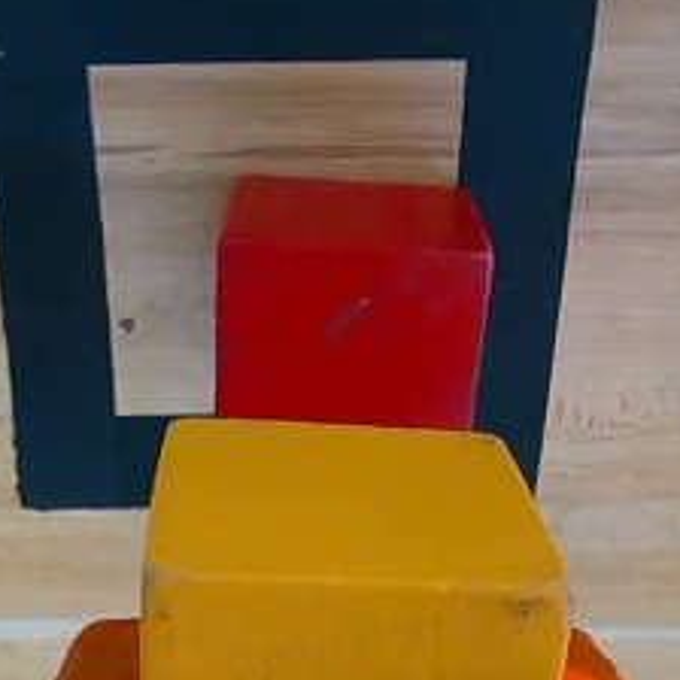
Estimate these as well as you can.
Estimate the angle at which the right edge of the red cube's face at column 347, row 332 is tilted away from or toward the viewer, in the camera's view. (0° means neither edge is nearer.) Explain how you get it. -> Normal (right, down, forward): (0.03, 0.32, -0.95)
Result: away by 2°
